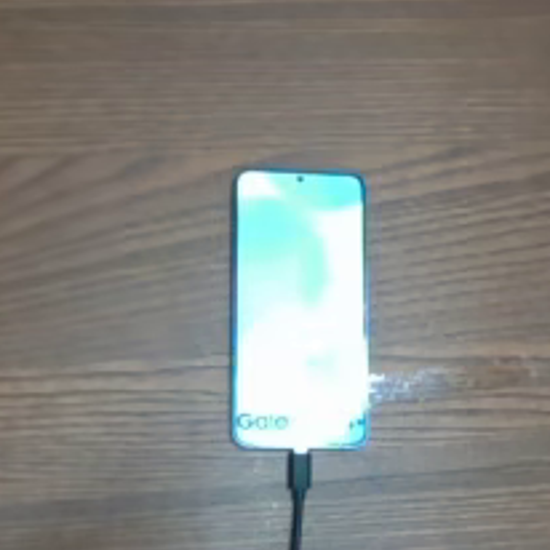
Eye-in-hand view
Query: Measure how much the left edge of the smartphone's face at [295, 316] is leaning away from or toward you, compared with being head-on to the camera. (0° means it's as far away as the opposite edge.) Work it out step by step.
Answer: Normal (right, down, forward): x=0.09, y=-0.27, z=-0.96
Result: Toward by 7°.
